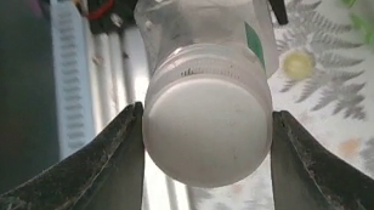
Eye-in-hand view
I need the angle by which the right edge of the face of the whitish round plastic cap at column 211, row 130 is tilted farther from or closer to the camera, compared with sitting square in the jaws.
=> 0 degrees.
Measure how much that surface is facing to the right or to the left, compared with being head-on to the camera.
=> To the left by 1 degree.
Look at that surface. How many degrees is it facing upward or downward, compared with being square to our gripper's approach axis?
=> Upward by 31 degrees.
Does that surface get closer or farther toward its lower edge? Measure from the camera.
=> Farther.
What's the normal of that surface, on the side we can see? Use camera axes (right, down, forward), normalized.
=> x=-0.06, y=0.42, z=-0.91
